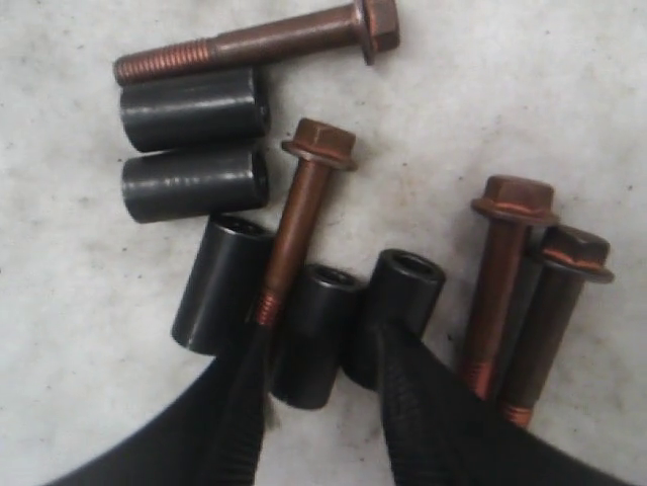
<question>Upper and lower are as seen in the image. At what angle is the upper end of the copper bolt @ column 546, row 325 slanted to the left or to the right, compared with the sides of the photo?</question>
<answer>To the right by 21 degrees.</answer>
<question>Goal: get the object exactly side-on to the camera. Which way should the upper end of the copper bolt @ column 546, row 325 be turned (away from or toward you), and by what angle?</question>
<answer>Turn it away from me by 21 degrees.</answer>
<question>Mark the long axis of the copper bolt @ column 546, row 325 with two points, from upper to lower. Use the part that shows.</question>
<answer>column 582, row 231 and column 509, row 420</answer>
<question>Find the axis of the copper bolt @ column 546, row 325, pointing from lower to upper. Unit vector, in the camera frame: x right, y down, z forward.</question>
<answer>[0.21, -0.92, -0.32]</answer>
